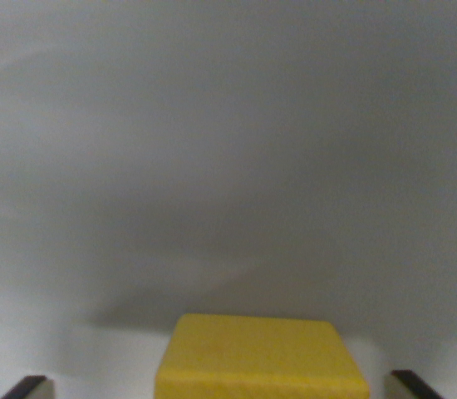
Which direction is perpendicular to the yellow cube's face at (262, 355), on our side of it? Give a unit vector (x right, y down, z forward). [0.02, -1.00, -0.06]
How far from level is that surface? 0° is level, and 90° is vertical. 90°
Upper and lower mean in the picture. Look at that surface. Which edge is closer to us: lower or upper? The lower edge
